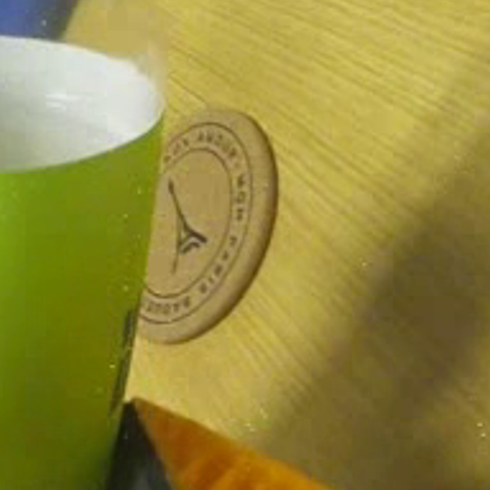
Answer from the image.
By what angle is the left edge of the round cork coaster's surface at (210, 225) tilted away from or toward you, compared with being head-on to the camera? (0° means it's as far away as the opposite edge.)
away by 49 degrees

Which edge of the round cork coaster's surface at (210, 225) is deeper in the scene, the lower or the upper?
upper

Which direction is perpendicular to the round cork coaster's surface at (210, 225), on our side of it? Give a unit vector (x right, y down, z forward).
x=-0.71, y=-0.18, z=-0.68

